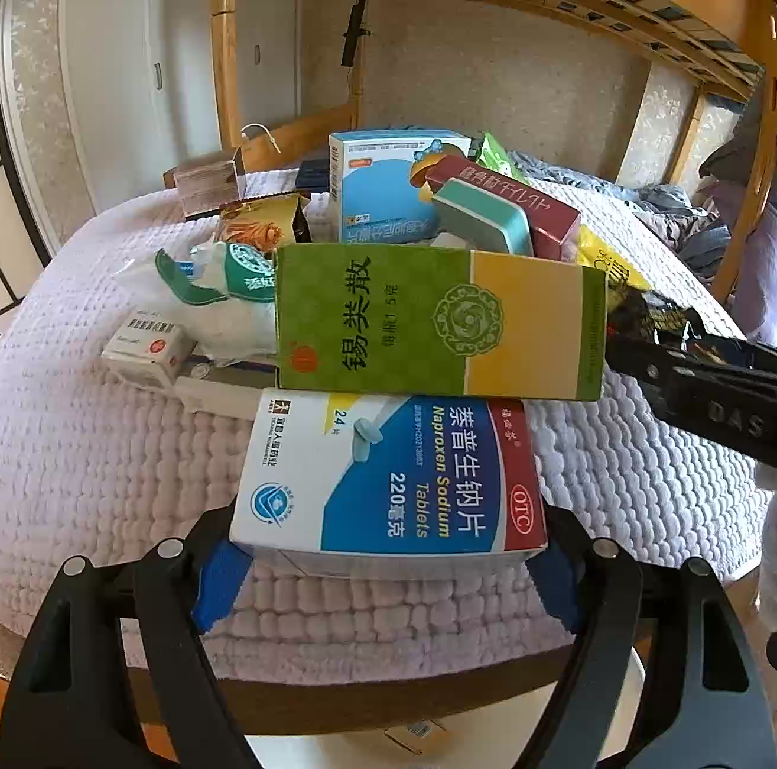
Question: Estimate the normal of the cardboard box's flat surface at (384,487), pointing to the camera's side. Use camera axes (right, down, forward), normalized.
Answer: [0.04, -0.60, -0.80]

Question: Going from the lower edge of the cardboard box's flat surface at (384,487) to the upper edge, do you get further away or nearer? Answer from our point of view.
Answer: Further away.

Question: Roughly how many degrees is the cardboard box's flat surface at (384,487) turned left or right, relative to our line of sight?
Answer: Right by 2 degrees.

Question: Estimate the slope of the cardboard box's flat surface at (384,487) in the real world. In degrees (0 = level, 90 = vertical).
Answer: 2 degrees.

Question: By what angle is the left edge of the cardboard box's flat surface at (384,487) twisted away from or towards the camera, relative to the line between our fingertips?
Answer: Towards by 1 degree.

